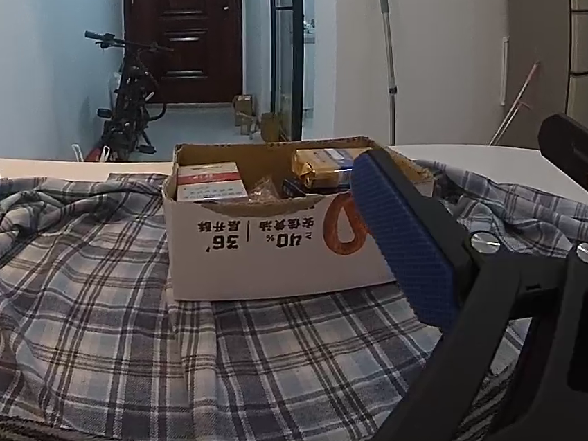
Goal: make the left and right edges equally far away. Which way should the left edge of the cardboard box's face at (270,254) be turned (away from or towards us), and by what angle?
Turn it away from us by 11°.
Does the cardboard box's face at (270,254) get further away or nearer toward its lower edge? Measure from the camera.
Further away.
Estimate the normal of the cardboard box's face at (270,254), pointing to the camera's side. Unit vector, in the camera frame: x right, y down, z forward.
x=0.21, y=0.42, z=-0.88
